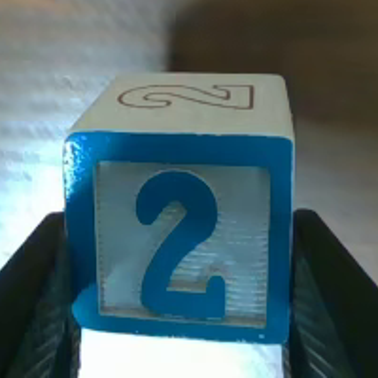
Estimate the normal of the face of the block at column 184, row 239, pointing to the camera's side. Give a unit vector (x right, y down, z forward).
(-0.10, 0.34, -0.93)

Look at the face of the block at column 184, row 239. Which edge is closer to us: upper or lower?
the upper edge

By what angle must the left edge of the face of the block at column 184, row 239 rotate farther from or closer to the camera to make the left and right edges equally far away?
turn it 7 degrees closer to the camera

